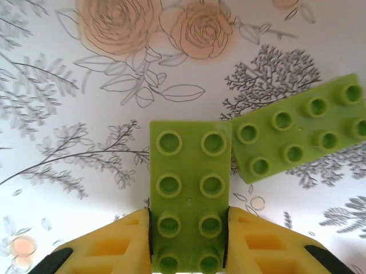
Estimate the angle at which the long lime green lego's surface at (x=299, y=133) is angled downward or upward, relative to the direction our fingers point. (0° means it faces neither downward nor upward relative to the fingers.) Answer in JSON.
{"direction": "up", "degrees": 21}

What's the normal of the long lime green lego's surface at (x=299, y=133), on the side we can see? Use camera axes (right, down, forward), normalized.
[-0.03, 0.08, -1.00]

